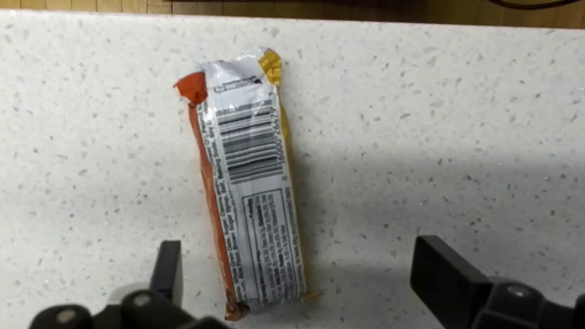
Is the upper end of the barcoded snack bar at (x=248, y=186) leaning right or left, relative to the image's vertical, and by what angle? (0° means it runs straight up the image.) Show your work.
Ends: upper (x=228, y=54); lower (x=268, y=315)
Result: Left by 9°.
